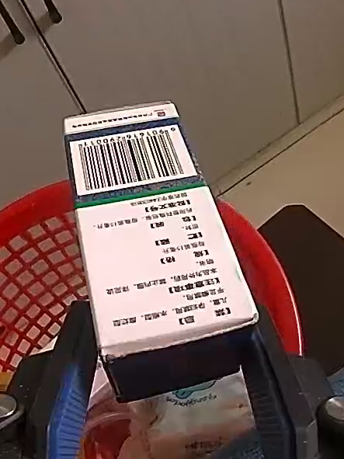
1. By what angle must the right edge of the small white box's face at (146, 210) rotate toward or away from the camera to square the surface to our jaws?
0 degrees
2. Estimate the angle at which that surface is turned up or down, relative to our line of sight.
up by 36 degrees
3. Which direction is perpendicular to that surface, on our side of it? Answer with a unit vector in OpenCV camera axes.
(0.01, -0.56, -0.83)
